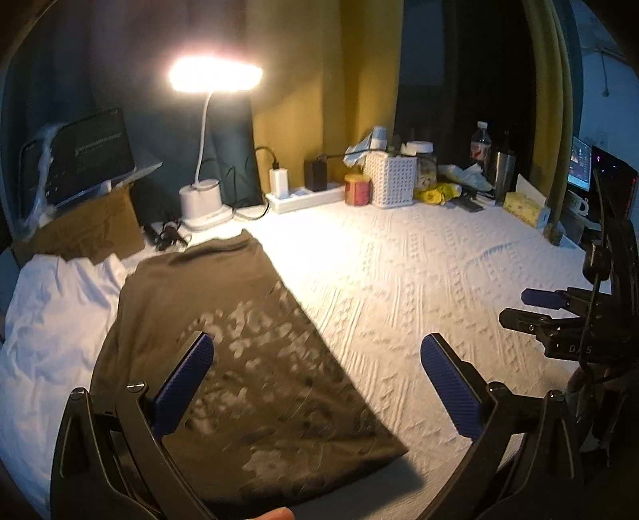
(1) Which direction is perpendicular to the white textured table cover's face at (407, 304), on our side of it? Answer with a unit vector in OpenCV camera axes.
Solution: (-0.03, -0.82, -0.57)
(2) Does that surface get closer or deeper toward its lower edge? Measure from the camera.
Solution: Closer
